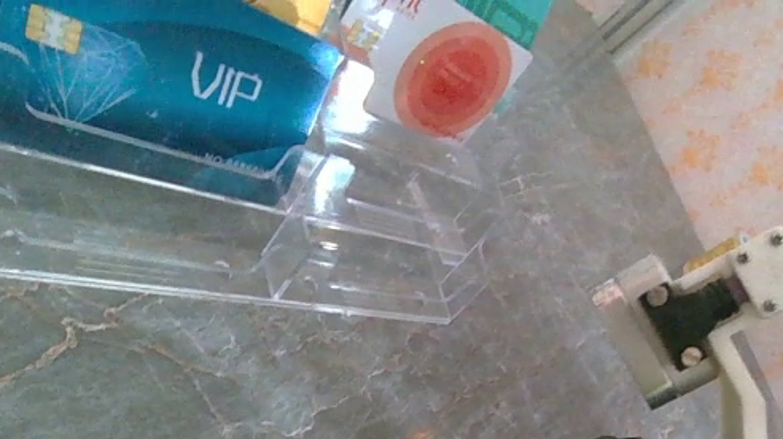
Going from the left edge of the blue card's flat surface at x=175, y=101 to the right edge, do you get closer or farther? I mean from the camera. Farther.
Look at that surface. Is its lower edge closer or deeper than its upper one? Deeper.
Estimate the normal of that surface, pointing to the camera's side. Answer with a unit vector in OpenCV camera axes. (0.49, 0.49, -0.72)
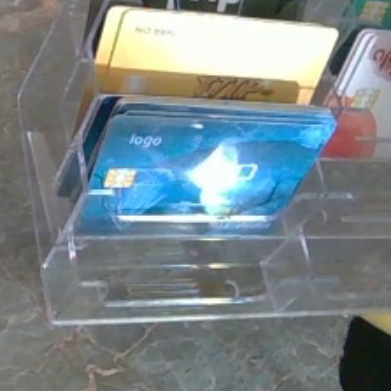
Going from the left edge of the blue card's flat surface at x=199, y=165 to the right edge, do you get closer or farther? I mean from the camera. Farther.
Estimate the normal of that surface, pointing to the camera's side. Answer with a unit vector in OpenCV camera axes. (0.40, 0.64, -0.66)
